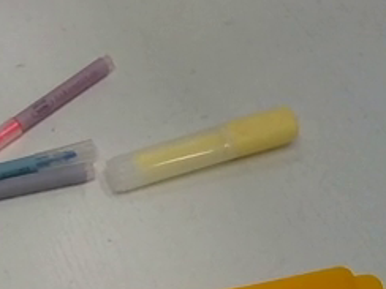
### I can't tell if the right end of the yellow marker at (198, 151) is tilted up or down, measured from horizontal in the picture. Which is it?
up

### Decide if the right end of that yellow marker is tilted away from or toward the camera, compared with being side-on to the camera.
away

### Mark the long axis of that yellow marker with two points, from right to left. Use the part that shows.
(297, 120) and (105, 180)

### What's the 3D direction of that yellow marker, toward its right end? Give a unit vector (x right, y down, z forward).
(0.95, -0.27, 0.18)

